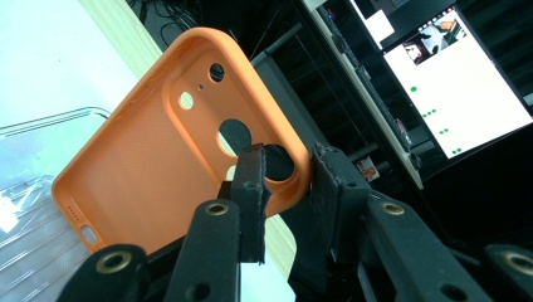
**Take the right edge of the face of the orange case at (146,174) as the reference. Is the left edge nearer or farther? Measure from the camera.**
farther

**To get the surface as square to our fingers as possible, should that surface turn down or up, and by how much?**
0°

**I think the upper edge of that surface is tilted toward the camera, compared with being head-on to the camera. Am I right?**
yes

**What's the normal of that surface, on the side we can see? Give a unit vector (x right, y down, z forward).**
x=-0.29, y=0.28, z=-0.92

